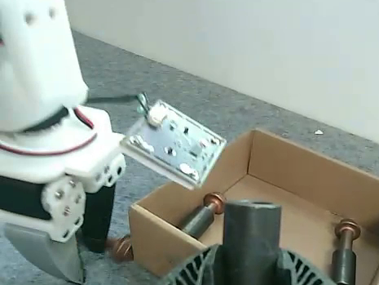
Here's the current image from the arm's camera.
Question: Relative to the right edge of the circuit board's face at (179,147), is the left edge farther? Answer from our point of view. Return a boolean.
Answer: false

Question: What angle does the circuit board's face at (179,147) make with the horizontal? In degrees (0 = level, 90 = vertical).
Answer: 23 degrees

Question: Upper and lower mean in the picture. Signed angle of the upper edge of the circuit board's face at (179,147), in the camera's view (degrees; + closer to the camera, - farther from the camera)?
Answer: -42

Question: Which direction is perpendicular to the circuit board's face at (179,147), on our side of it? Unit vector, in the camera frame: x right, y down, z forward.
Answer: [0.31, -0.65, -0.69]

